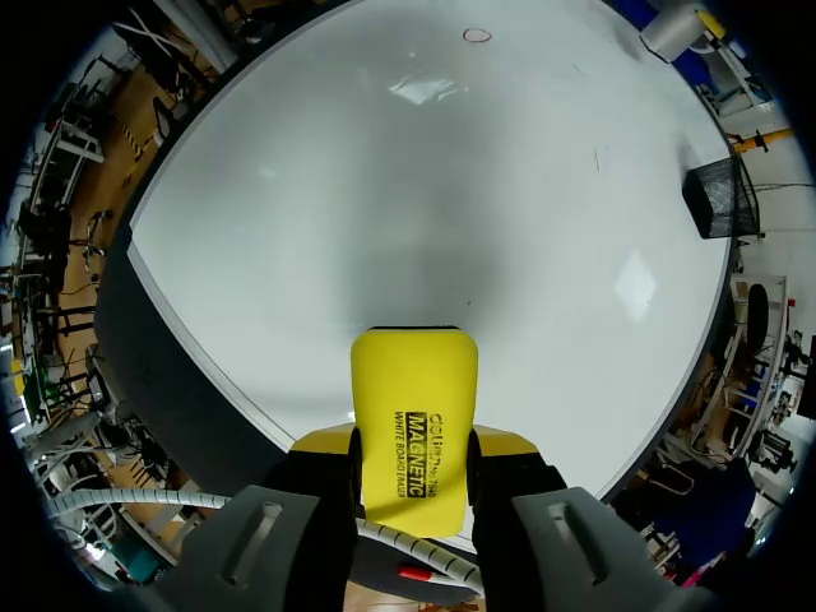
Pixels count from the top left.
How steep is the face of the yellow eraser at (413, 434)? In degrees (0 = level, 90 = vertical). 6 degrees
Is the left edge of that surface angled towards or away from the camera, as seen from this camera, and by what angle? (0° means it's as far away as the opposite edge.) 0 degrees
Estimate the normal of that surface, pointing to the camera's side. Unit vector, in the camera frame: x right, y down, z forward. [-0.03, -0.03, -1.00]
